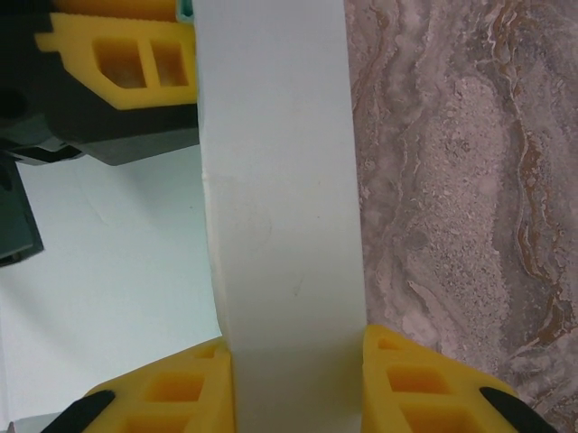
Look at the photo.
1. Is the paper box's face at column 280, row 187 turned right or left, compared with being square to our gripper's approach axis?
right
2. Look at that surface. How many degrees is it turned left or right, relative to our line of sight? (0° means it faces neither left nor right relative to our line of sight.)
right by 9 deg
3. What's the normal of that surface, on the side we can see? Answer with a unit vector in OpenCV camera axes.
[0.19, 0.01, -0.98]
